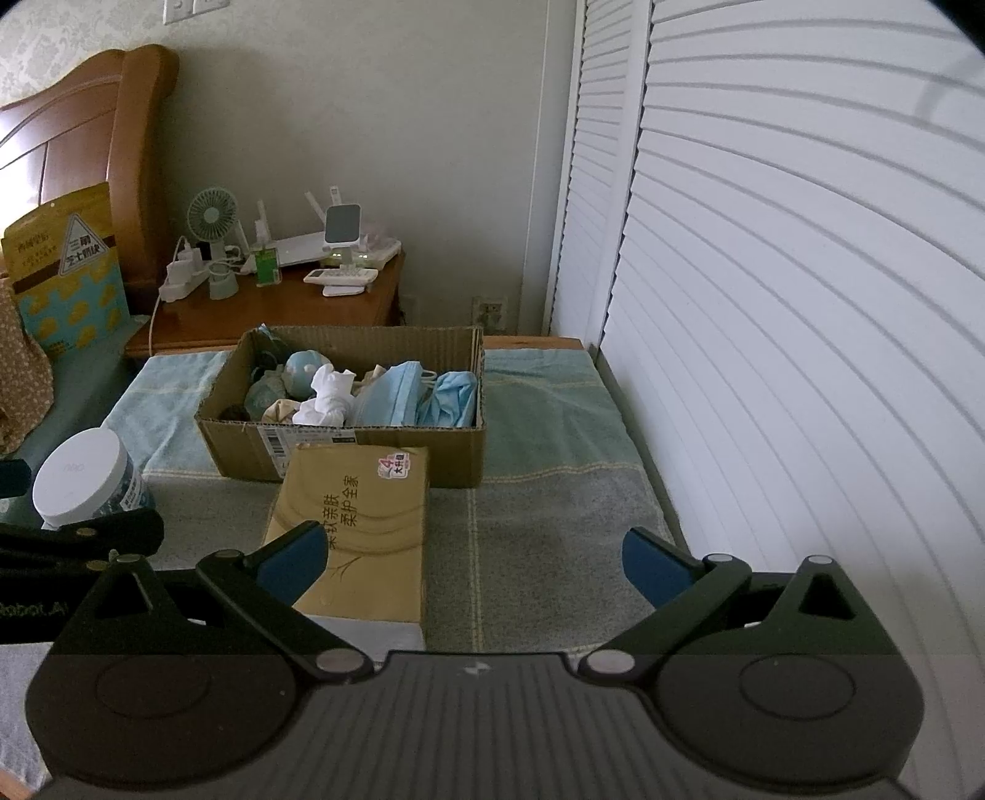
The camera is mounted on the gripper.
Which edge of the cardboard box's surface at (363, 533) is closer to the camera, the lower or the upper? Lower
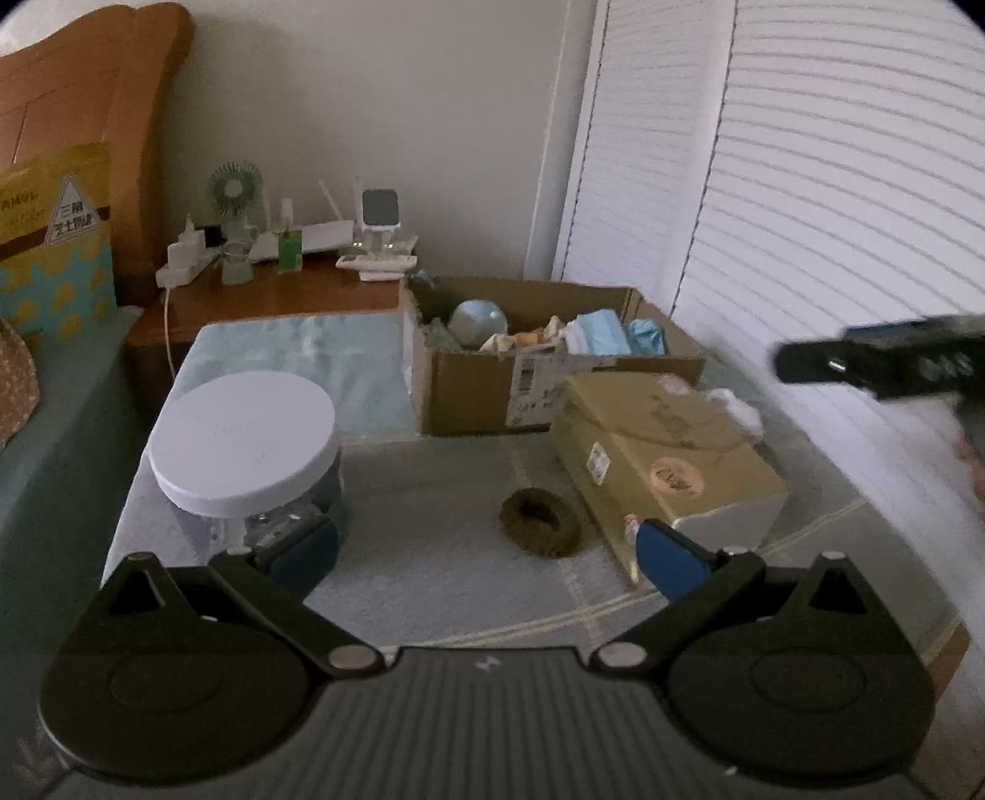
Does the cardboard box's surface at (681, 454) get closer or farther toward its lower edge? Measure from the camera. Closer
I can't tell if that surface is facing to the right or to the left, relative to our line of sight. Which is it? Right
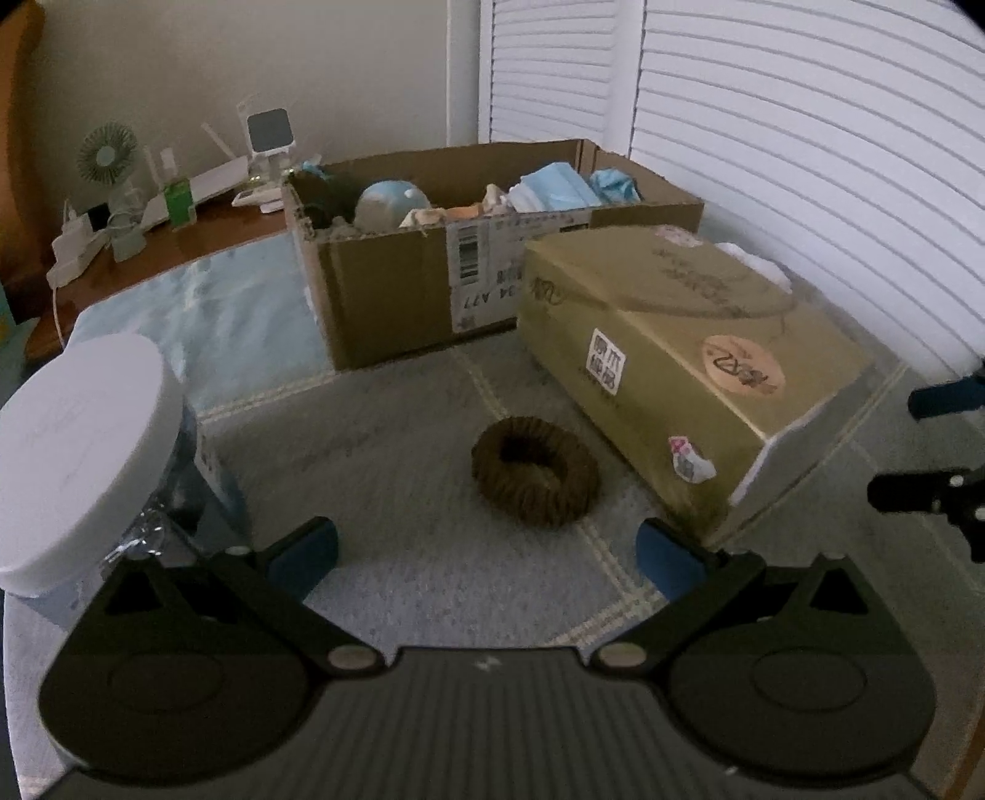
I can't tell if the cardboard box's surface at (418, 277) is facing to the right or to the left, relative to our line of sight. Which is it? Right
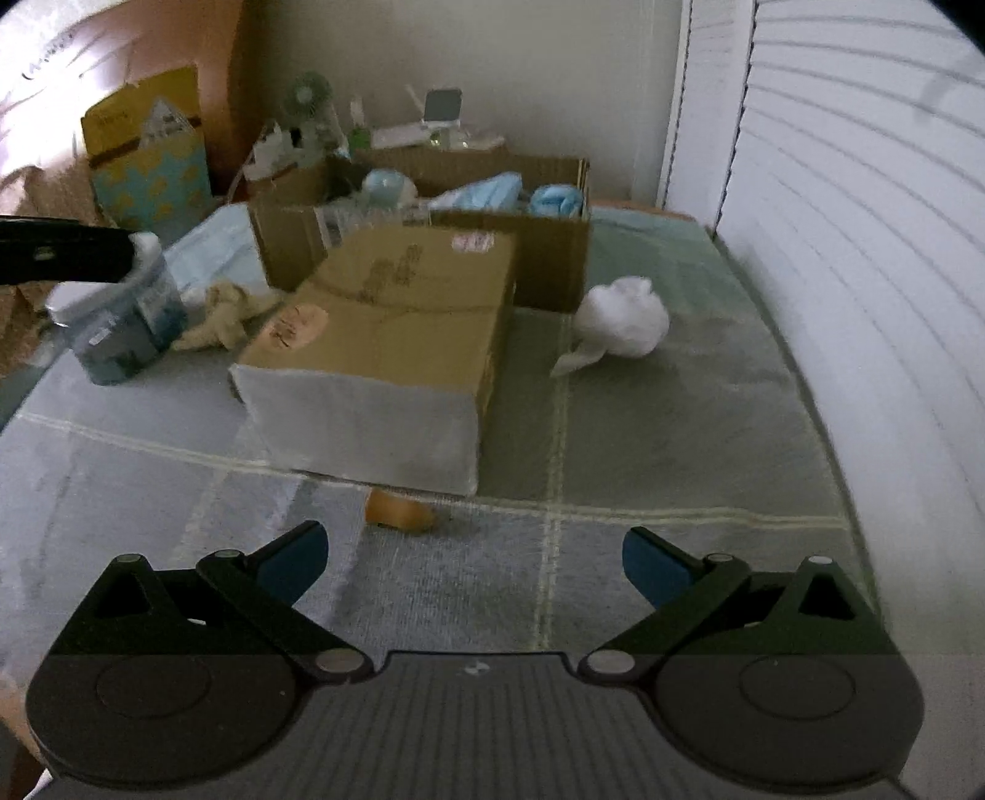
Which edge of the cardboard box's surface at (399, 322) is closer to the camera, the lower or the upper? Lower
